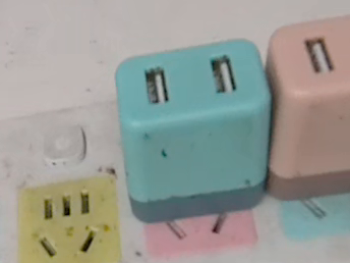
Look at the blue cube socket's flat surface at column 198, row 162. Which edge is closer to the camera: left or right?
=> Left
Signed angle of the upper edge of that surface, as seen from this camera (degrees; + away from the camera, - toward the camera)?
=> -51
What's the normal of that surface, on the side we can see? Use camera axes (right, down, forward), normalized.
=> (0.13, 0.74, -0.66)
